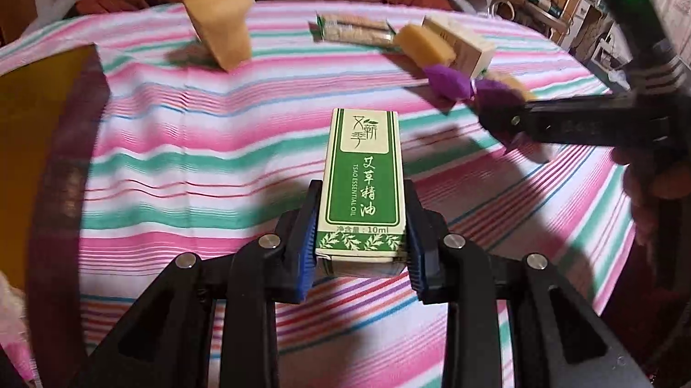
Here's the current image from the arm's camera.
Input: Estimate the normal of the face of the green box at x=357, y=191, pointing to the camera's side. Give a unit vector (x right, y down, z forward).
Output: [0.00, -0.43, -0.90]
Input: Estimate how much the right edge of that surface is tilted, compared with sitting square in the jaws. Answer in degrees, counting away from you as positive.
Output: 2
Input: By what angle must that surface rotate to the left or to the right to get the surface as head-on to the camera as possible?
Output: Turn it to the left by 2 deg
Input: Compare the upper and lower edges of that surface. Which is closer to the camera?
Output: The lower edge
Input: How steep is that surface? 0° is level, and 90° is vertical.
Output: 13 deg
